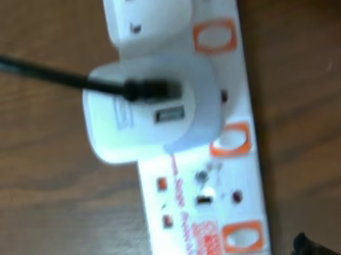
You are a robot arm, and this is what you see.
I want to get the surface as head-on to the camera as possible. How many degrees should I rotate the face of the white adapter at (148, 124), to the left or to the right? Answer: Turn it right by 15 degrees.
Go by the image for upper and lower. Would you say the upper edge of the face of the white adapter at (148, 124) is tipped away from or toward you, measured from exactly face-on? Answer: Toward.
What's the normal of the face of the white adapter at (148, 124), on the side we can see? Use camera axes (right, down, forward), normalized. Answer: (-0.20, 0.15, -0.97)
